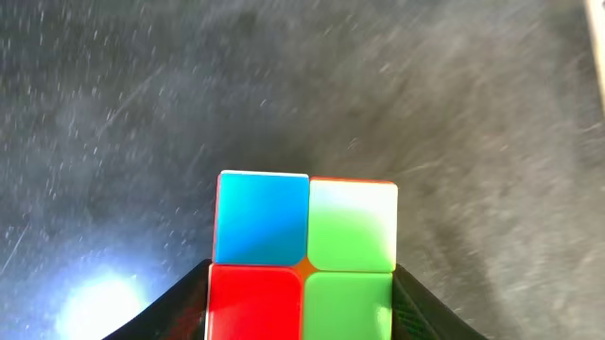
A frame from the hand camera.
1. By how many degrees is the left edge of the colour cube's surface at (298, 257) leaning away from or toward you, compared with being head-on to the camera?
7 degrees toward me.
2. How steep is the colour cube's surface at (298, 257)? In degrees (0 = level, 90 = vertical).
7 degrees.
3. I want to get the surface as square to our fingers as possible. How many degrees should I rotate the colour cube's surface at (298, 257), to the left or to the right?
Turn it 9 degrees to the left.
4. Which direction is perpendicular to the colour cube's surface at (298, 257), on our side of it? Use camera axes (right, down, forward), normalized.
[0.13, -0.14, -0.98]
